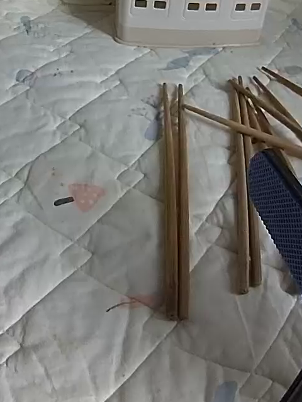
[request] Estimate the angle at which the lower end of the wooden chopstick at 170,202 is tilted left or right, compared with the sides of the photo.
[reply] right by 1 deg
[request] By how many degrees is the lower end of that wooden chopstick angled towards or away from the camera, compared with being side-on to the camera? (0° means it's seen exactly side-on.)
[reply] towards by 40 deg
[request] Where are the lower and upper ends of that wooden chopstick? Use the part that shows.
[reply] 171,319 and 165,83
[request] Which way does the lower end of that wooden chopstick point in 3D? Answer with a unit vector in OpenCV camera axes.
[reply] [0.00, 0.81, -0.59]
